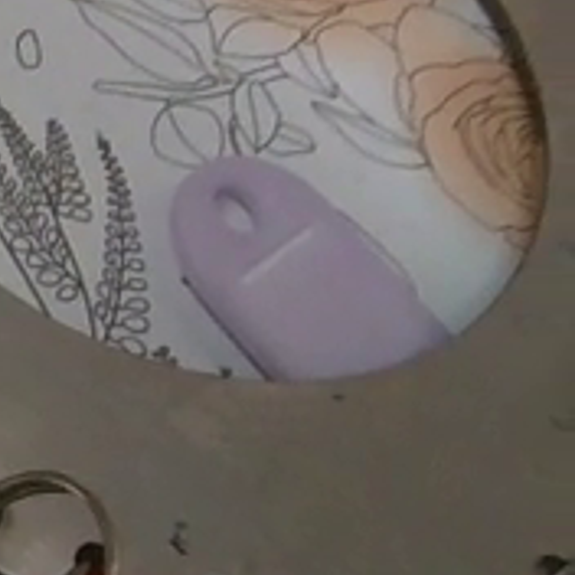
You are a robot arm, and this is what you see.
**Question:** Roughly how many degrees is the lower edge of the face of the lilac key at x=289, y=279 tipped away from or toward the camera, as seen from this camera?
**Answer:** toward by 25°

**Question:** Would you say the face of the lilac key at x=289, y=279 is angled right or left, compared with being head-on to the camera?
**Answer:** right

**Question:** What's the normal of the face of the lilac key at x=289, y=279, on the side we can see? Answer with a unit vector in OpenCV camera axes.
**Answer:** (0.49, -0.37, -0.79)

